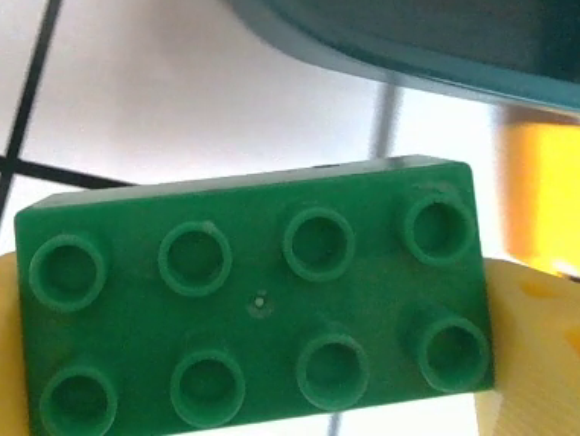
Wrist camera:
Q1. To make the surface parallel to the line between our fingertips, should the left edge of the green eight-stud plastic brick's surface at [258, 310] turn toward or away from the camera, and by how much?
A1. Turn it 4 degrees away from the camera.

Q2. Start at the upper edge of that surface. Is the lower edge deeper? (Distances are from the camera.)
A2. Yep.

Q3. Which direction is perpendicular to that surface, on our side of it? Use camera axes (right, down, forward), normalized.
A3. [0.13, 0.16, -0.98]

